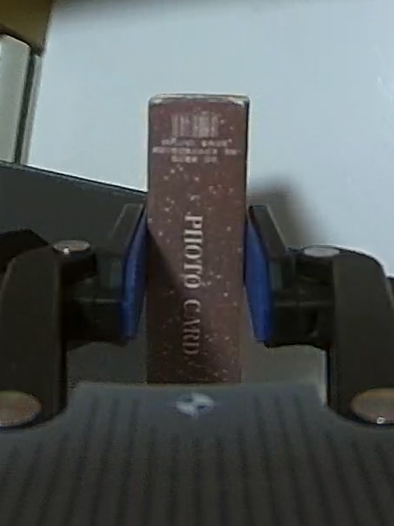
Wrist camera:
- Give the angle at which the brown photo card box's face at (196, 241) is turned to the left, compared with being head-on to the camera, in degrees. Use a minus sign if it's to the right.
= 4
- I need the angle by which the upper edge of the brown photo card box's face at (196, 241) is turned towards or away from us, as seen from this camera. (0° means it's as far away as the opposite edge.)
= 2° towards us
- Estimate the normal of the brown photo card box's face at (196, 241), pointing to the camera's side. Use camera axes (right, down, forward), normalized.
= [-0.07, 0.08, -0.99]
